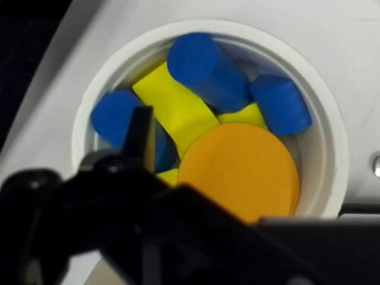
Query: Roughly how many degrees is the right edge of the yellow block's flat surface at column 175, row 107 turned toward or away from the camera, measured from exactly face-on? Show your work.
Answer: Normal (right, down, forward): x=-0.05, y=0.21, z=-0.98
Result: Toward by 5°
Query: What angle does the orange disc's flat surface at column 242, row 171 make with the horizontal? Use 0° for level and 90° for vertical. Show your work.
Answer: Normal (right, down, forward): x=-0.05, y=-0.03, z=-1.00
Up: x=-0.11, y=0.26, z=-0.96
Result: 17°
